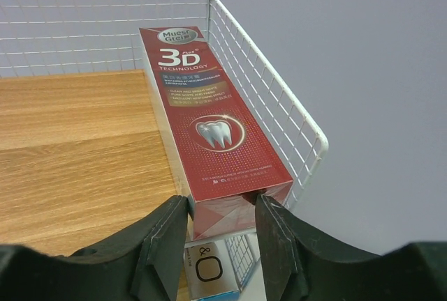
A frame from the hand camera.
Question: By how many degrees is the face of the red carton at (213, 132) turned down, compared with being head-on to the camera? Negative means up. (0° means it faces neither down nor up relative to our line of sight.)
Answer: -49

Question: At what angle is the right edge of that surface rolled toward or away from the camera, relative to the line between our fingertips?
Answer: 5 degrees away

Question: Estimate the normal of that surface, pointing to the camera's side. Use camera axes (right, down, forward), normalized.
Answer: x=0.10, y=-0.71, z=-0.70

